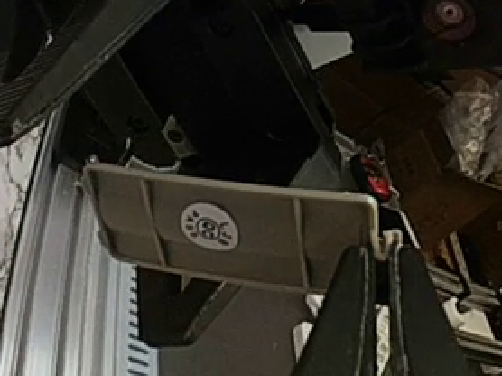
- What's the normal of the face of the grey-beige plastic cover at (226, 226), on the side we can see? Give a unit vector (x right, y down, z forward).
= (-0.29, 0.56, -0.78)
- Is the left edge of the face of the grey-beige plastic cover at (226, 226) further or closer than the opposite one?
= Further
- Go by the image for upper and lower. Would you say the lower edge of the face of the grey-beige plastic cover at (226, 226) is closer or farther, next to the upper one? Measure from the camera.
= Farther
